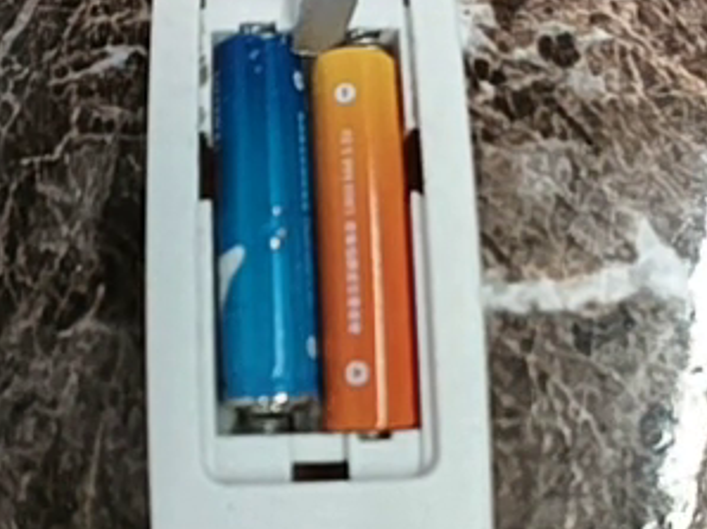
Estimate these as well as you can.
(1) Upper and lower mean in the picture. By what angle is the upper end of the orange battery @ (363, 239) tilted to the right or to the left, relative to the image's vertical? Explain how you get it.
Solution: Ends: upper (353, 46); lower (371, 433)
Result: 3 degrees left
